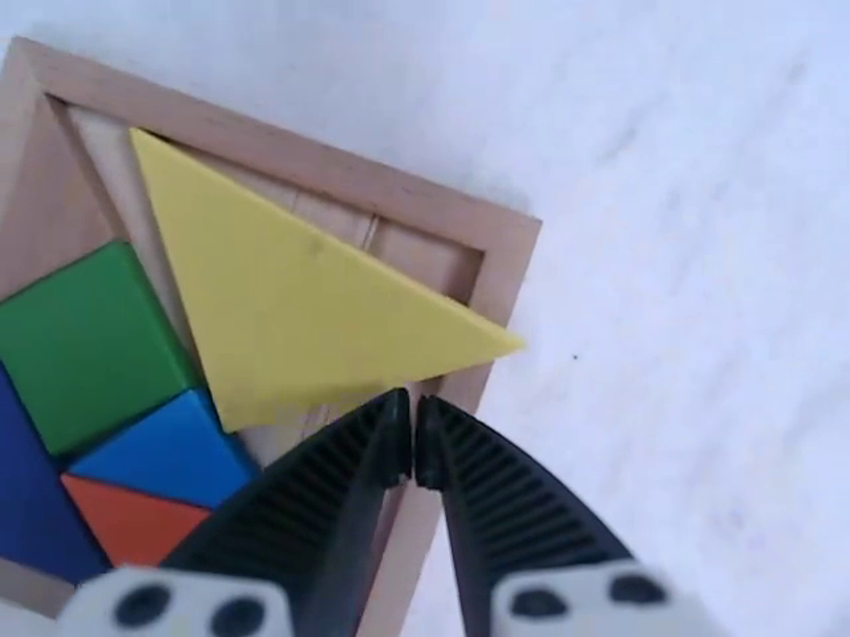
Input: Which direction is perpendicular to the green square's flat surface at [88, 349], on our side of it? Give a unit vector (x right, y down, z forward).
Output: x=-0.05, y=0.08, z=-1.00
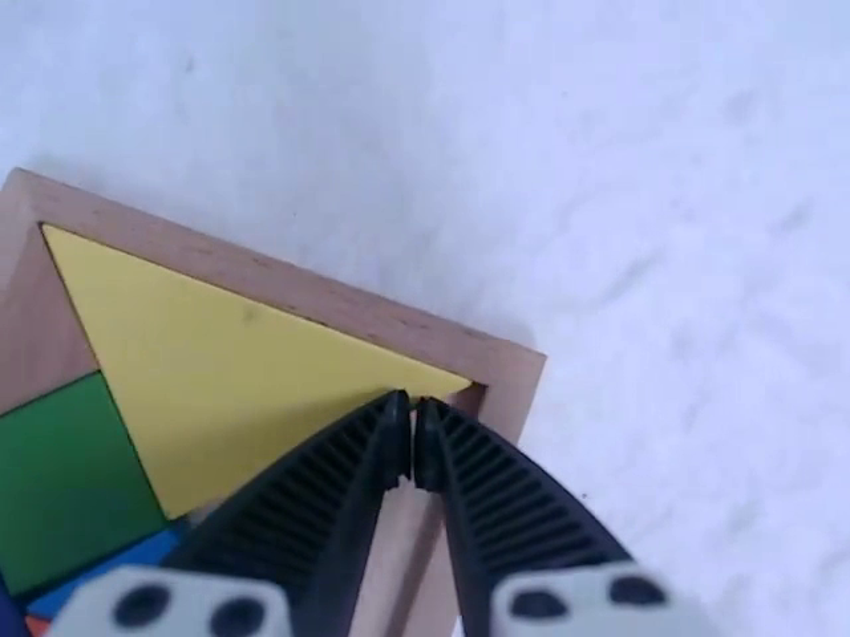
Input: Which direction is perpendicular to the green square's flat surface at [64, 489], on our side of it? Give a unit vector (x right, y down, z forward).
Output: x=0.00, y=-0.03, z=-1.00
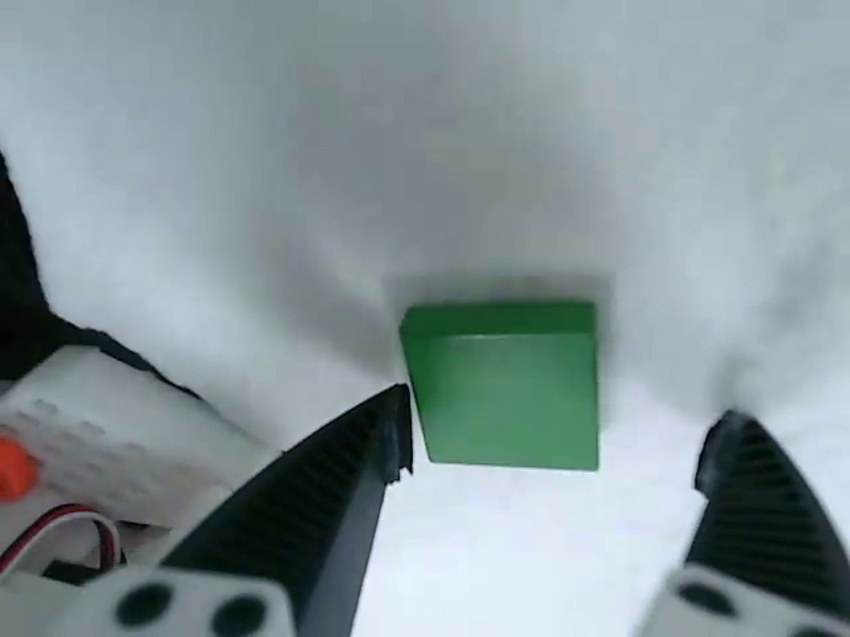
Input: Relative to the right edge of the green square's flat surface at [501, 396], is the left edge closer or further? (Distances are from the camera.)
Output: Further.
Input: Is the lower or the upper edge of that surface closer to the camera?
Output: Upper.
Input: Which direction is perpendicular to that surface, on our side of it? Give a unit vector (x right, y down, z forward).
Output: x=-0.23, y=0.53, z=-0.82
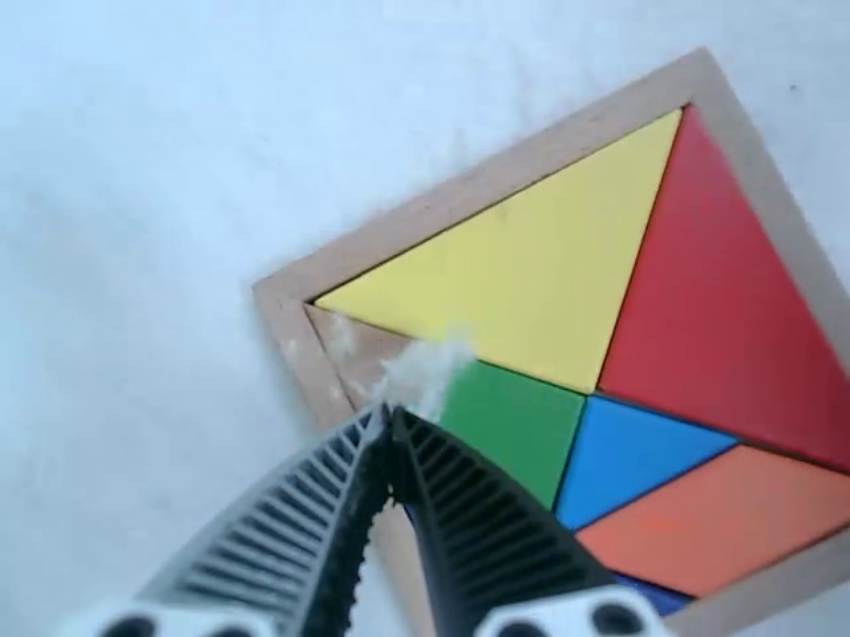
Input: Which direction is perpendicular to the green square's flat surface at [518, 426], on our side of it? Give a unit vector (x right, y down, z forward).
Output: x=-0.15, y=-0.04, z=-0.99
